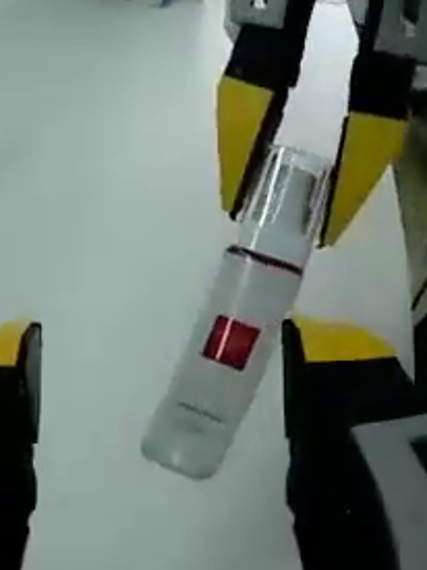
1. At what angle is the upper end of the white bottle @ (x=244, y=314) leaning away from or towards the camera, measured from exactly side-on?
4° away from the camera.
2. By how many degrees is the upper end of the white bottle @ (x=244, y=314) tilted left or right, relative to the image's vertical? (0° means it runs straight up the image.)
21° right.
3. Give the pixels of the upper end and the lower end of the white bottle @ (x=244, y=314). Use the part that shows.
(x=299, y=150) and (x=174, y=471)
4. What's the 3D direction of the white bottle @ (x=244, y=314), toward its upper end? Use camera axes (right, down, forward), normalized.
(0.36, -0.93, 0.11)
